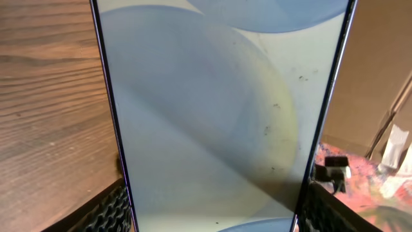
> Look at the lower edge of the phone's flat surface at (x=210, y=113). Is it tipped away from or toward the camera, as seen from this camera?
Away from the camera.
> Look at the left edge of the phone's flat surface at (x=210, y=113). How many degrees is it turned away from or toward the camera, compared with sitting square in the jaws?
0 deg.
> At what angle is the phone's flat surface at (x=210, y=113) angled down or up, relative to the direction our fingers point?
2 deg up.
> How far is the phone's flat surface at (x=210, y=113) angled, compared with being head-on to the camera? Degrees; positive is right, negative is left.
0
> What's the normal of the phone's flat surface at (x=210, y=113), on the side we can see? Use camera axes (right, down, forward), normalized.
x=-0.01, y=0.41, z=-0.91
